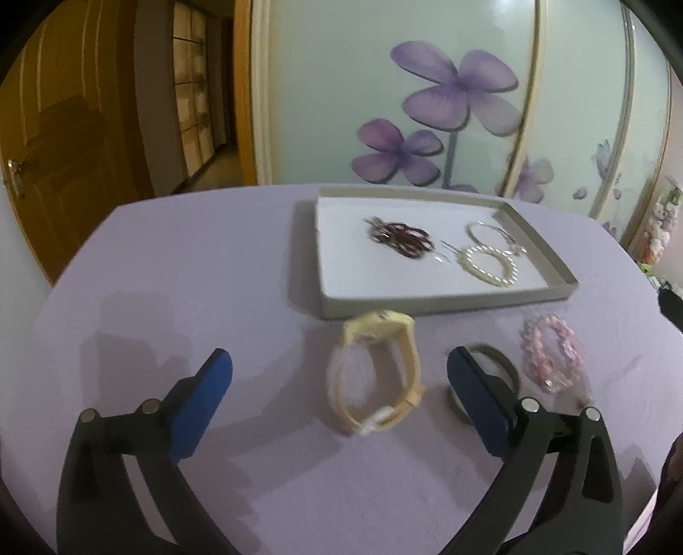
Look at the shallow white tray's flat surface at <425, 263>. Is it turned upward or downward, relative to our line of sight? Up.
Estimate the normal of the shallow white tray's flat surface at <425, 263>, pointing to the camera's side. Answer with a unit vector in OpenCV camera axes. (0.06, -0.71, -0.70)
